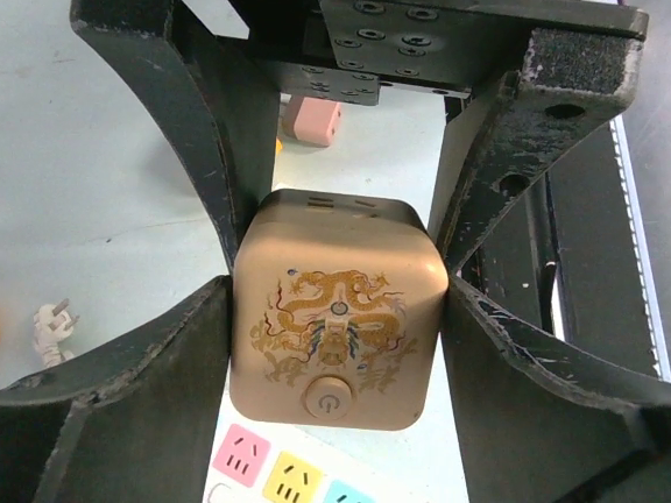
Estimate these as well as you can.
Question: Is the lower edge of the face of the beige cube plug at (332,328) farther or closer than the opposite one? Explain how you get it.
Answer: Normal (right, down, forward): [0.01, 0.36, -0.93]
Result: Farther.

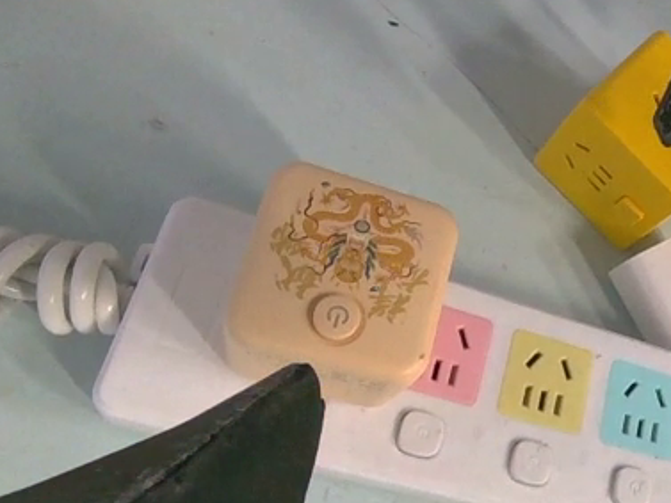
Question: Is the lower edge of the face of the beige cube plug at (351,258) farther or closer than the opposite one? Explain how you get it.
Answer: Normal (right, down, forward): [0.11, -0.31, -0.94]
Result: Closer.

